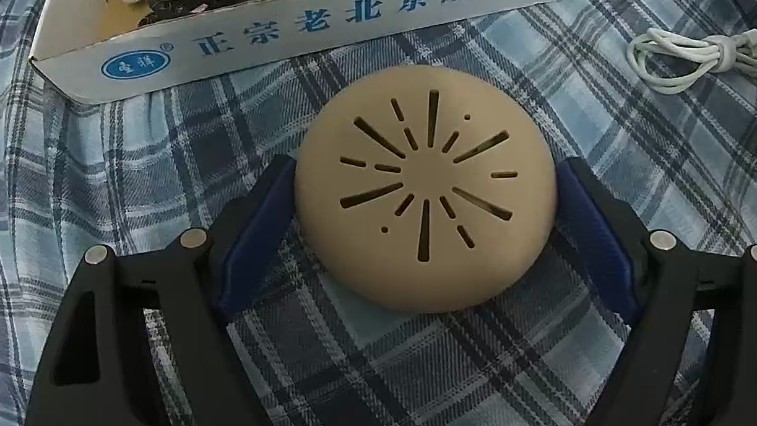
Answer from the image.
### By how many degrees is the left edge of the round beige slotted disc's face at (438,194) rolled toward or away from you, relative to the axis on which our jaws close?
3 degrees toward

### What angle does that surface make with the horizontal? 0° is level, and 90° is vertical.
1 degree

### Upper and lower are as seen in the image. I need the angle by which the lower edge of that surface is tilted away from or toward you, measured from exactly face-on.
17 degrees toward

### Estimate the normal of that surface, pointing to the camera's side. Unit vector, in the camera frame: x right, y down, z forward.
x=-0.06, y=-0.24, z=-0.97

